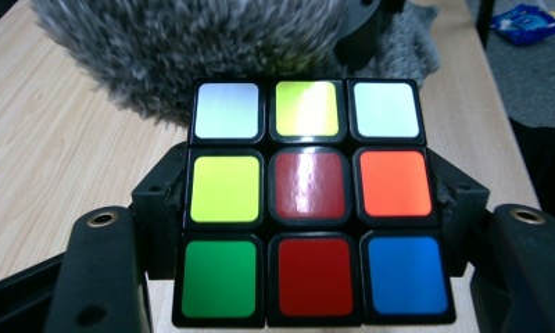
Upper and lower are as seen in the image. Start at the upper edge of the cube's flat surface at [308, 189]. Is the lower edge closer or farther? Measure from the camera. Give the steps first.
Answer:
Normal (right, down, forward): x=-0.01, y=-0.29, z=-0.96
Result: closer
